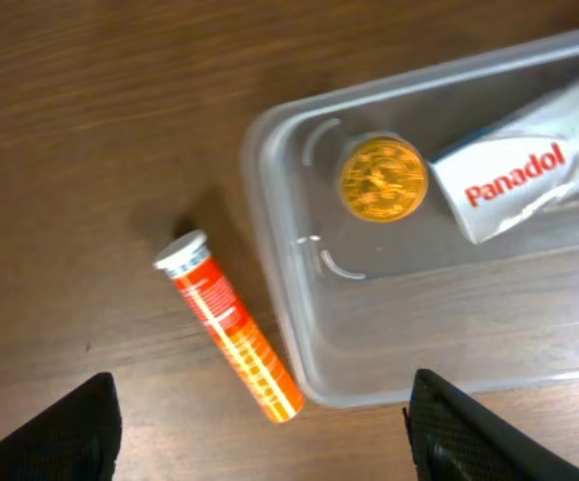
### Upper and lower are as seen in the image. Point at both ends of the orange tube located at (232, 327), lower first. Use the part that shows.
(294, 415) and (172, 242)

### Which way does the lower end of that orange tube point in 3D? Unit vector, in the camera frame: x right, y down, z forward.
[0.48, 0.81, 0.34]

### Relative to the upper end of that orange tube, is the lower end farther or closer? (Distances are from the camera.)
Farther.

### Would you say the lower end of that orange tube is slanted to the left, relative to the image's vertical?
No.

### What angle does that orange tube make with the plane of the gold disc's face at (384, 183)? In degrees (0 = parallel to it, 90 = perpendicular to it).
5 degrees.

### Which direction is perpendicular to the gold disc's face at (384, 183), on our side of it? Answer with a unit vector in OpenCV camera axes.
[-0.10, 0.34, -0.94]

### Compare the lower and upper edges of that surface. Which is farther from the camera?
The lower edge.

